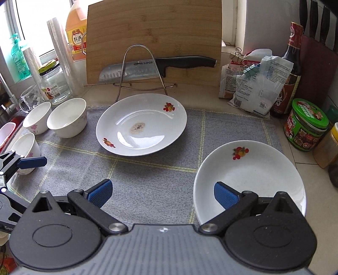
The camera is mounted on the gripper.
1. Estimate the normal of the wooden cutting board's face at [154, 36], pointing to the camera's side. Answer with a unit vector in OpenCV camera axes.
(-0.20, 0.40, -0.89)
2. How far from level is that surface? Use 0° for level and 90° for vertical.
67 degrees.
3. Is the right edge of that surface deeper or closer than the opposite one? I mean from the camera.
Closer.
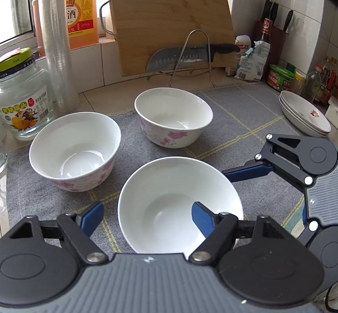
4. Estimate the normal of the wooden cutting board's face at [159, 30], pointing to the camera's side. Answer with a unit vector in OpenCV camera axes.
(0.57, 0.35, -0.75)
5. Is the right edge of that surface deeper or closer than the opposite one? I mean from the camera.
Deeper.
